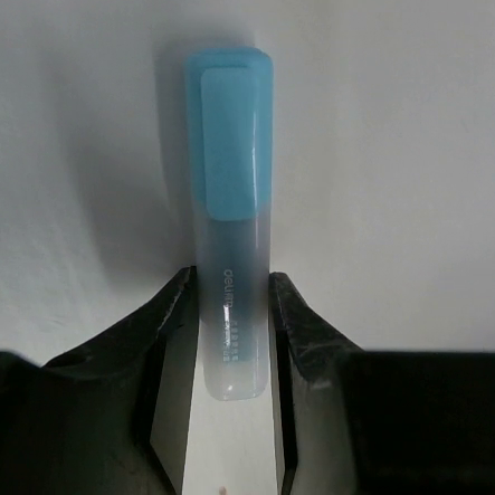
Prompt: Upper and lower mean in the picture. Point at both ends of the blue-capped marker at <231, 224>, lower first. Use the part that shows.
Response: <234, 399> and <229, 47>

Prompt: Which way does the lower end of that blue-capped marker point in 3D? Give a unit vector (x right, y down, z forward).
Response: (0.00, 0.88, 0.47)

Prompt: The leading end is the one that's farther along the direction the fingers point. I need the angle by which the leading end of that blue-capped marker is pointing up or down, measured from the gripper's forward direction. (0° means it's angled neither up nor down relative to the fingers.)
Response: up by 65 degrees

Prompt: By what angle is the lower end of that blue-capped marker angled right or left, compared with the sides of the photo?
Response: right by 1 degree

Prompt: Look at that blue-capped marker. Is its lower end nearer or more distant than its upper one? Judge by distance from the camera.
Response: more distant

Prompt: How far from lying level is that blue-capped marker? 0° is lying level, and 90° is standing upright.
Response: 1 degree

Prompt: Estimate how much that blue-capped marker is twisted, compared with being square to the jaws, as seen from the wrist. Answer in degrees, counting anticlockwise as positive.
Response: 0

